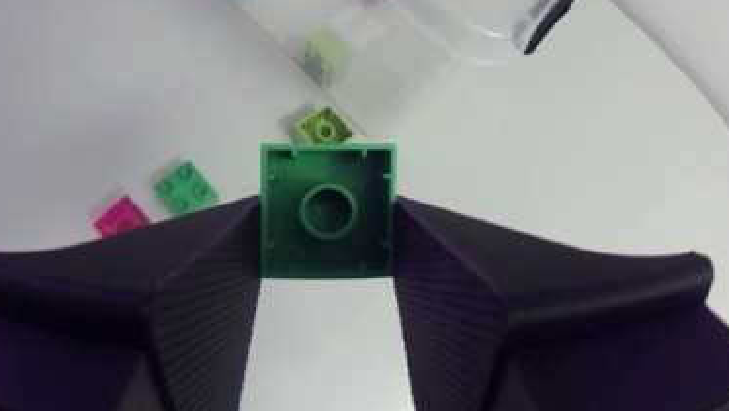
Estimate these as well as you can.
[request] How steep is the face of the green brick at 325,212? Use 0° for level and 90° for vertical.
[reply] 19°
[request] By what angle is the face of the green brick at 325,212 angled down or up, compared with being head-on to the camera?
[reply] 4° down
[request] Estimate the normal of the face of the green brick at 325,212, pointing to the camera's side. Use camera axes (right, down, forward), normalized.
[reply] [0.14, 0.05, -0.99]
